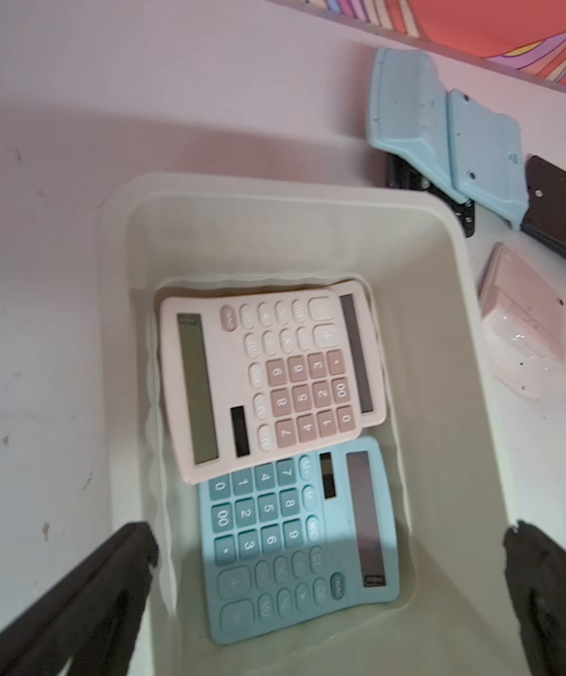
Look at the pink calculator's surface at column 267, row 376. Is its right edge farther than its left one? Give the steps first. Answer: Normal (right, down, forward): (0.31, -0.19, -0.93)
Result: Yes.
